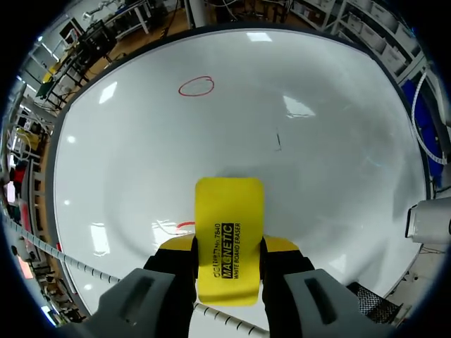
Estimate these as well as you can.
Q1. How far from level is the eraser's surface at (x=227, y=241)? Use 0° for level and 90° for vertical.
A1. 5°.

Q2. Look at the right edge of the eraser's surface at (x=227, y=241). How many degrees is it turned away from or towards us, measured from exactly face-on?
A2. 1° away.

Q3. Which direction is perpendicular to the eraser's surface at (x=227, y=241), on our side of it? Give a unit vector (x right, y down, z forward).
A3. (0.00, -0.25, -0.97)

